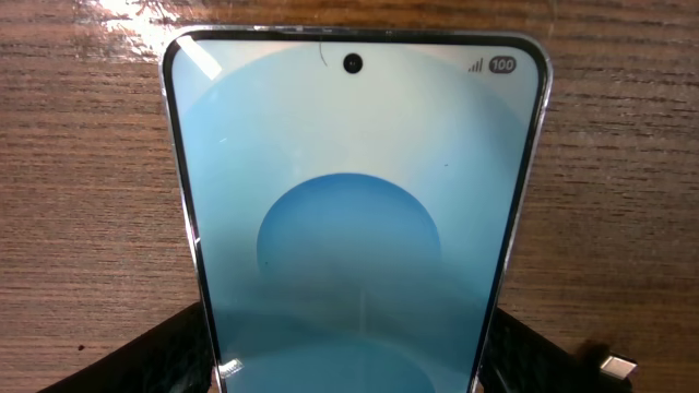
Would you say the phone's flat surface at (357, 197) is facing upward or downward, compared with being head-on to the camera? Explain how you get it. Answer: Normal (right, down, forward): x=0.01, y=0.38, z=-0.92
Result: down
